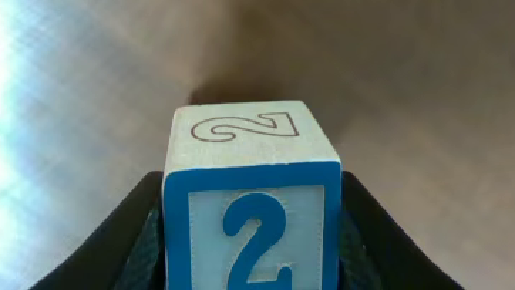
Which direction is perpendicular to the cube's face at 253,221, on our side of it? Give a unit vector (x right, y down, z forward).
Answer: x=0.14, y=0.36, z=-0.92
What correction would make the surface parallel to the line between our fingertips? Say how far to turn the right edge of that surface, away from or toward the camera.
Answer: Turn it 7 degrees toward the camera.
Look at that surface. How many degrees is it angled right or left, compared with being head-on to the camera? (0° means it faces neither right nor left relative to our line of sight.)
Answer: 9 degrees right.
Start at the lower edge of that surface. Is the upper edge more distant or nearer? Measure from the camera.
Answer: Nearer.
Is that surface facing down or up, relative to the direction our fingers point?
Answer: Up.
